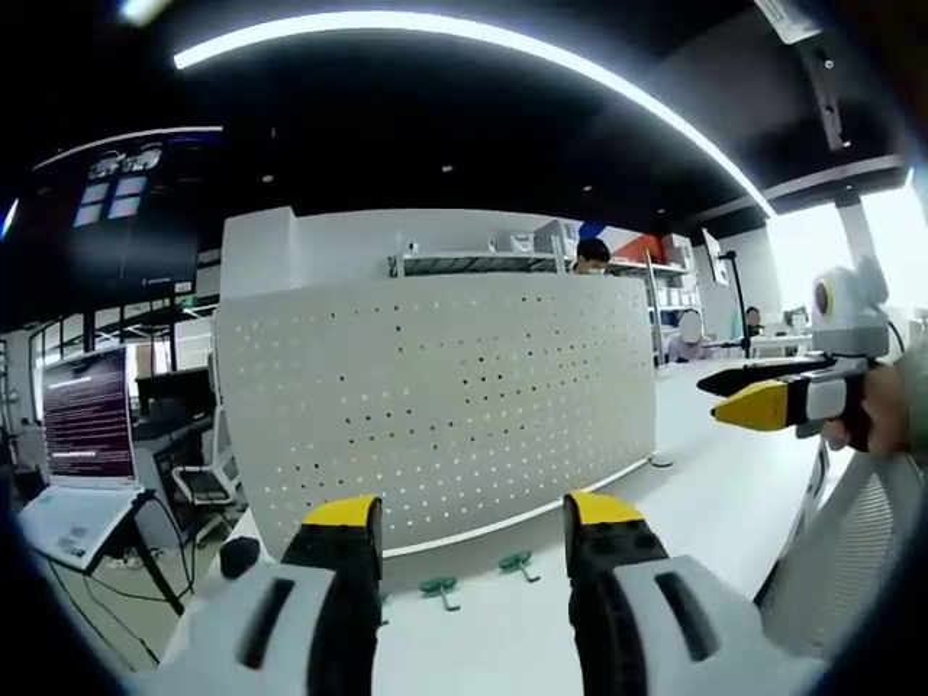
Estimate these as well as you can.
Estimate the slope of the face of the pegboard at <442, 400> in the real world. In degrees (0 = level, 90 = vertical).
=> 90 deg
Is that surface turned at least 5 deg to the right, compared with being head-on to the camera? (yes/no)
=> yes
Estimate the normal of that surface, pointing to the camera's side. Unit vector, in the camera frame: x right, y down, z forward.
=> (0.33, -0.04, -0.94)
